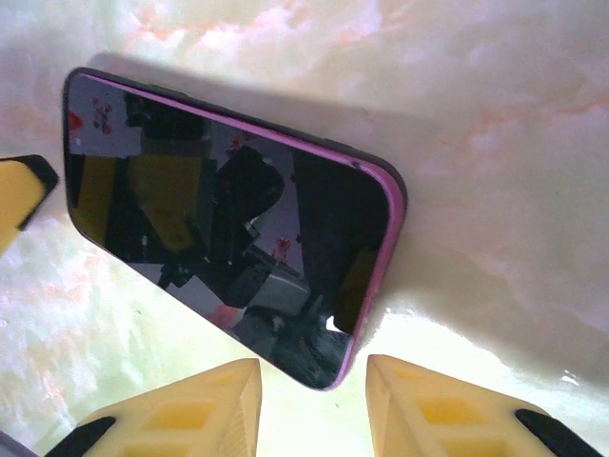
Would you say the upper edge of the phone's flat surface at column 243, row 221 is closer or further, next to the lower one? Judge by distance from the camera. Closer.
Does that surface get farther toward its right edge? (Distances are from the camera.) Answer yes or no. No.
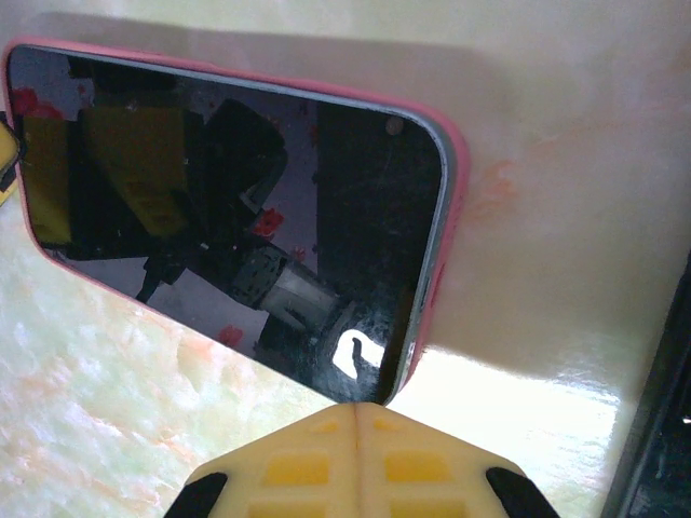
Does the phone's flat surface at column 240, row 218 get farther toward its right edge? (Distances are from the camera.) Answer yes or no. No.
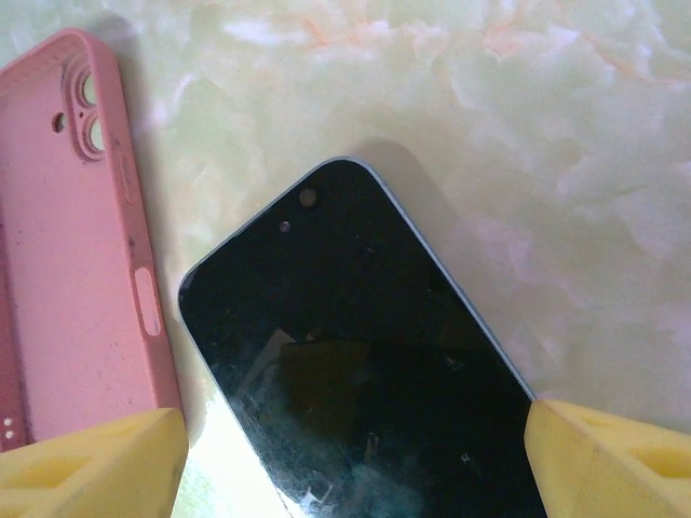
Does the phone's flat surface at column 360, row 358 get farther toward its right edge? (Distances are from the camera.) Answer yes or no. No.
